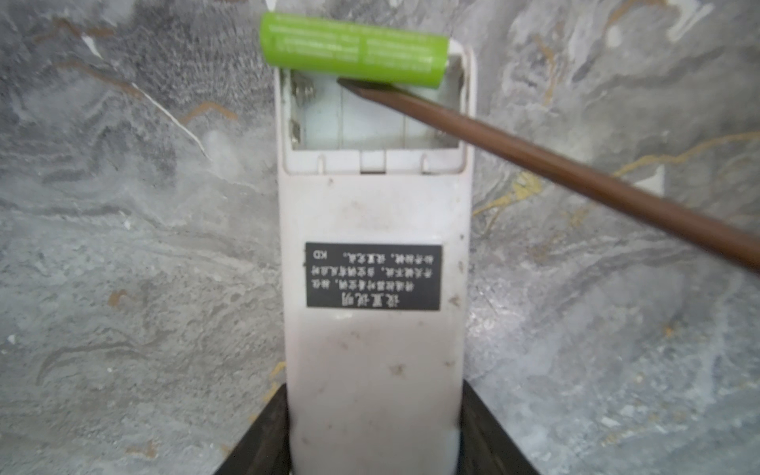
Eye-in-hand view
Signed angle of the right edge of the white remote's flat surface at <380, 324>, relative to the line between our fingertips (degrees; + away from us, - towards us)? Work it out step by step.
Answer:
Normal (right, down, forward): (-0.01, 0.09, -1.00)
Line between the fingertips: (1.00, 0.00, 0.04)
Result: -3
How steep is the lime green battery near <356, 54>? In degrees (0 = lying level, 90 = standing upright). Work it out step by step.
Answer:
Ends: right <445, 71>; left <259, 36>
Axis, left to right (right, down, forward): (0.99, 0.15, 0.06)
Up: (-0.04, 0.14, -0.99)
Result: 4 degrees
